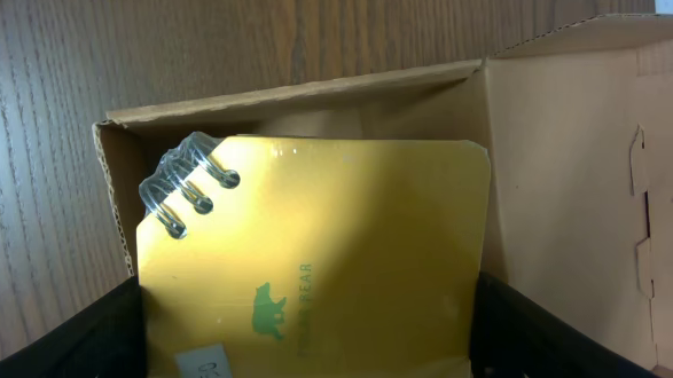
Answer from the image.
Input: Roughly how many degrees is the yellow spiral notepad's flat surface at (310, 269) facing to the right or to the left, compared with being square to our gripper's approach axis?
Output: 4 degrees to the right.
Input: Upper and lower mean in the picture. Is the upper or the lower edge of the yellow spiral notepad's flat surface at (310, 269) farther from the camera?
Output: The lower edge.
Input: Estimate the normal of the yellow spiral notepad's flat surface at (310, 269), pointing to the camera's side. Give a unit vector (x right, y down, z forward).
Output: [0.14, 0.15, -0.98]
